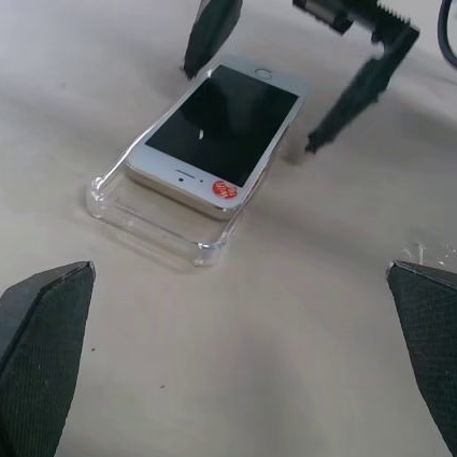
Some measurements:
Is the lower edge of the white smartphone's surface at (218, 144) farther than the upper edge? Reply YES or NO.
NO
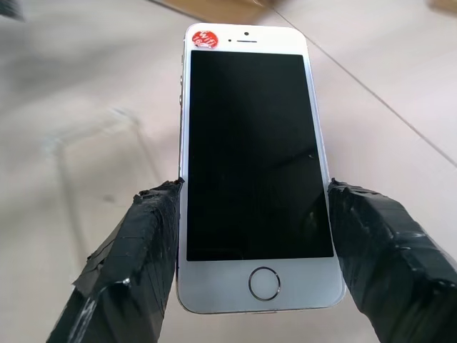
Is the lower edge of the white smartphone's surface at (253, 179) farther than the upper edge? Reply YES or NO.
NO
